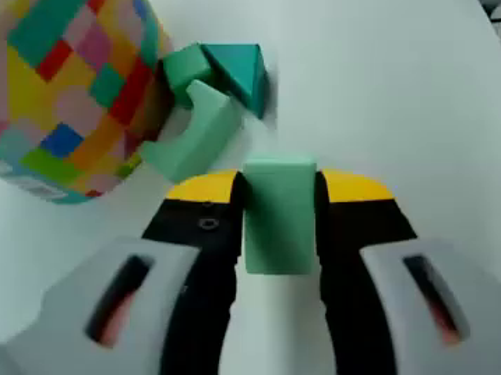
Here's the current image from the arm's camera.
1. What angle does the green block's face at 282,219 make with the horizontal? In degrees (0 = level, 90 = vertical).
22°
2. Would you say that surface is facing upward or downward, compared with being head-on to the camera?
Down
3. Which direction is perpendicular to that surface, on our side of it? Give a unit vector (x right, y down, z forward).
(-0.17, 0.20, -0.97)
